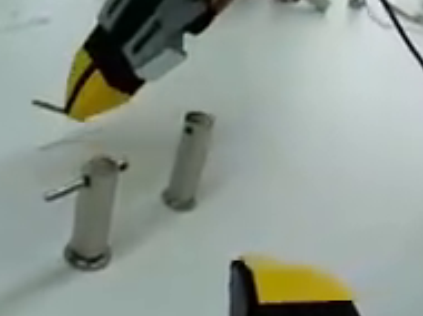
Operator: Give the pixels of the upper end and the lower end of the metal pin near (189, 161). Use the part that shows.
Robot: (202, 111) and (175, 209)
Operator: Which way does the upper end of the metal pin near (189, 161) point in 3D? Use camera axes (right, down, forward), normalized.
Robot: x=0.23, y=-0.83, z=-0.50
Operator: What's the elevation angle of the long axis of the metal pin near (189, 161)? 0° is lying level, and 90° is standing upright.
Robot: 88 deg
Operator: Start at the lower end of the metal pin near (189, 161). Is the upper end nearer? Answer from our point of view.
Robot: Yes
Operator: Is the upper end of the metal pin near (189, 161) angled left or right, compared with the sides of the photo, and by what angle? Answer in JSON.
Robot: {"direction": "right", "degrees": 15}
